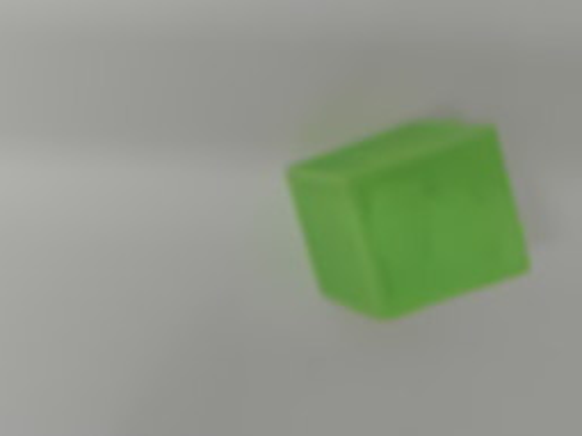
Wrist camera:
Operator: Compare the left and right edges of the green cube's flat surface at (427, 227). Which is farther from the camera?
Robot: right
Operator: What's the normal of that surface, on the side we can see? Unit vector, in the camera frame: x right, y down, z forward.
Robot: (0.35, 0.08, -0.93)
